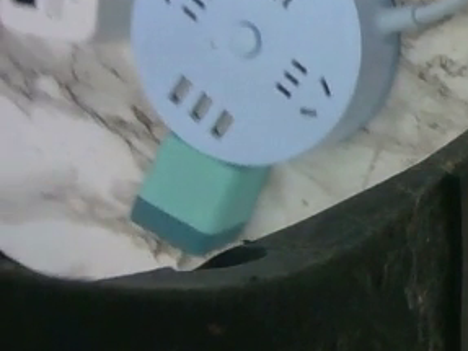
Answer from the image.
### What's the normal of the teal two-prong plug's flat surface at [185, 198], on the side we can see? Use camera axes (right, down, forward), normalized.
(-0.61, 0.21, -0.77)

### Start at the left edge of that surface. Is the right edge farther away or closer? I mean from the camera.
Closer.

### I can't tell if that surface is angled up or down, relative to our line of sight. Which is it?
Down.

